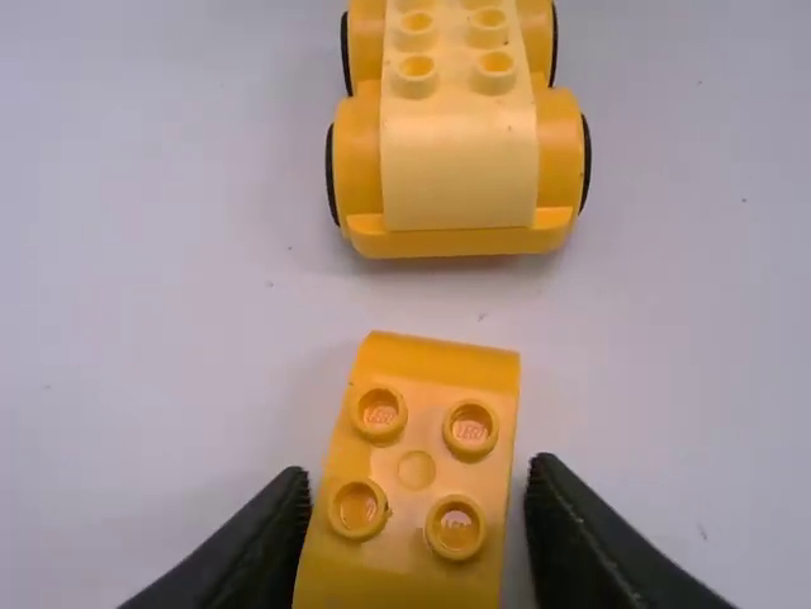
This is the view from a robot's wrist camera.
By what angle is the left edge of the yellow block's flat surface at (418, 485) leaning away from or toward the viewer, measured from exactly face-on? away from the viewer by 3 degrees
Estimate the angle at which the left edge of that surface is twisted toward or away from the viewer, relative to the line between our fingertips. away from the viewer by 3 degrees
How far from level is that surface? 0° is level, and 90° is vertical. 3 degrees
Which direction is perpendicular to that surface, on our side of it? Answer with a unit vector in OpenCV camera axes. (-0.07, -0.44, -0.89)
